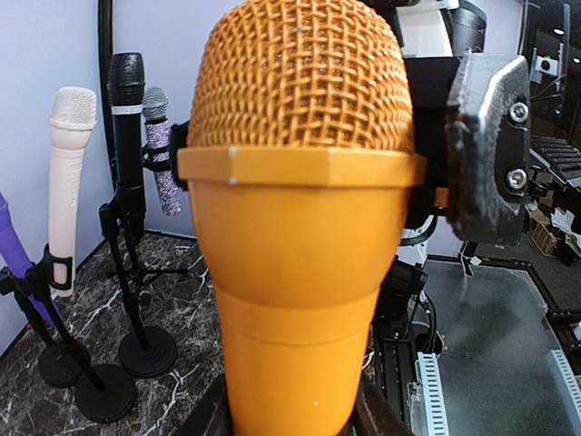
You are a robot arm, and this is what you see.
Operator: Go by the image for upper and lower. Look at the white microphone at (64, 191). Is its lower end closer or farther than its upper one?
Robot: Farther.
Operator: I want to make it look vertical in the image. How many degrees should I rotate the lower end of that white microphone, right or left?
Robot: Turn it right by 4 degrees.
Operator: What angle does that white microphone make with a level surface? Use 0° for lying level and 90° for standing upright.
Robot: 72 degrees.
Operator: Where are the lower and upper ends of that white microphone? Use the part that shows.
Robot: (65, 297) and (78, 87)
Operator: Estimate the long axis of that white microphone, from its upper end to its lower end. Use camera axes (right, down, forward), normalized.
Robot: [-0.35, 0.87, 0.35]
